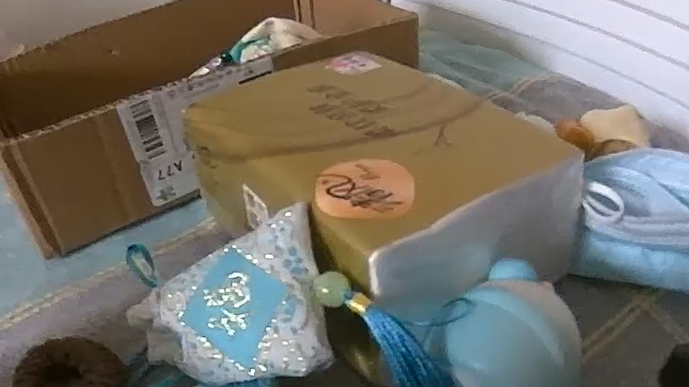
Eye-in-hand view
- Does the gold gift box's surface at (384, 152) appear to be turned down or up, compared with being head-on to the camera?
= up
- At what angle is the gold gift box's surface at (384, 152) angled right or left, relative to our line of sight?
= 3° left
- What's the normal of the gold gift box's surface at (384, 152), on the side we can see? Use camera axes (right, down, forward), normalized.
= [-0.06, -0.82, -0.57]
